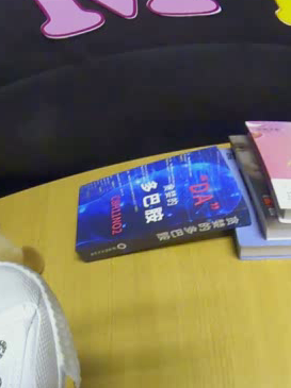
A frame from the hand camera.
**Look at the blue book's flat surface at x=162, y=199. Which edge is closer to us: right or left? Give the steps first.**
Normal (right, down, forward): (-0.38, -0.69, -0.61)
Result: right

